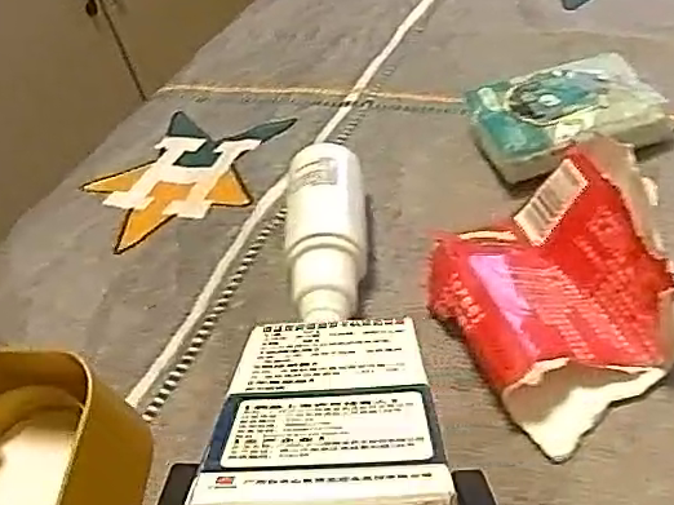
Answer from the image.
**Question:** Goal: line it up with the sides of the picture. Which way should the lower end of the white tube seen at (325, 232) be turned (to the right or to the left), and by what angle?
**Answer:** Turn it to the left by 2 degrees.

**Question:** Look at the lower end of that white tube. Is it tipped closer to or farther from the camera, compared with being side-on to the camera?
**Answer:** Closer to the camera.

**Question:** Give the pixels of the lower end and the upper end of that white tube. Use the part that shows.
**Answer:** (327, 322) and (322, 143)

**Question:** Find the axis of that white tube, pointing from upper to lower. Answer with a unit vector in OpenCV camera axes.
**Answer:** (0.03, 0.75, -0.66)

